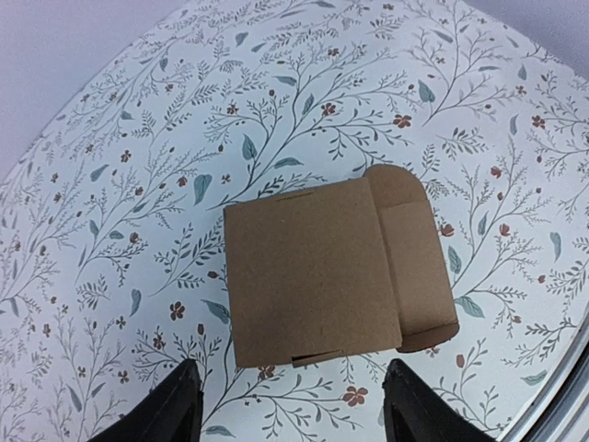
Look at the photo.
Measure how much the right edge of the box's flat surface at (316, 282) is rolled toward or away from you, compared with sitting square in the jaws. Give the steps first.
Normal (right, down, forward): [-0.20, -0.33, -0.92]
Line between the fingertips: [1.00, 0.00, 0.00]
Result: Toward me by 12 degrees

